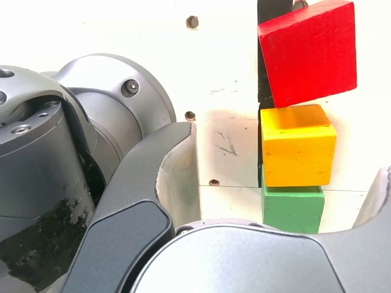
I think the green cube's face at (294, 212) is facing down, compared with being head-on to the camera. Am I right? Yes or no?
yes

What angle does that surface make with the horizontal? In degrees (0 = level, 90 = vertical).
1°

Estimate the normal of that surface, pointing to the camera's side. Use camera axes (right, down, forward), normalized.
[-0.18, 0.53, -0.83]

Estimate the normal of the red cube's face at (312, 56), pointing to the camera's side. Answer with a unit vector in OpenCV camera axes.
[-0.18, 0.53, -0.83]

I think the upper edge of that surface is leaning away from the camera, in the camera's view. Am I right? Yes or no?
no

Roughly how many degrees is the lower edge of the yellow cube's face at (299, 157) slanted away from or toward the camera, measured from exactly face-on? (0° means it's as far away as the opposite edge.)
36° away from the camera

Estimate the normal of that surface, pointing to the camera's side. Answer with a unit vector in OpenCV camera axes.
[-0.18, 0.54, -0.82]

